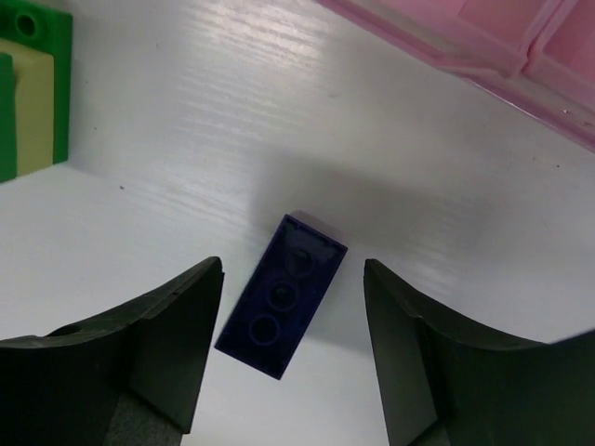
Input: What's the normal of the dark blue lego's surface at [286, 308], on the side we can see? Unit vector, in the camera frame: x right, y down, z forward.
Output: (-0.03, 0.09, -0.99)
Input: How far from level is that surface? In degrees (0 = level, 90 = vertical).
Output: 19 deg
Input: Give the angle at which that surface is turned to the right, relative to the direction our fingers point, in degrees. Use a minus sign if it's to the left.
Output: 0
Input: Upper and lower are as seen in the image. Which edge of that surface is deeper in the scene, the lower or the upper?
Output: lower
